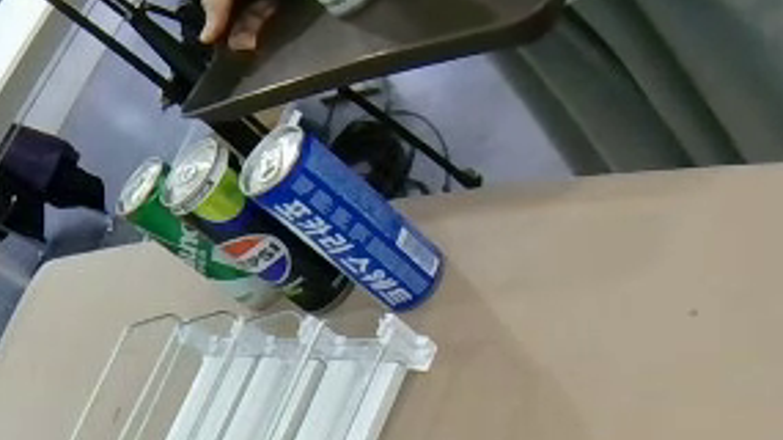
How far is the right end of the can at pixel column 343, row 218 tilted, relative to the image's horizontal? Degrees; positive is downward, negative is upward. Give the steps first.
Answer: Ends: right column 430, row 293; left column 255, row 147
Result: 40
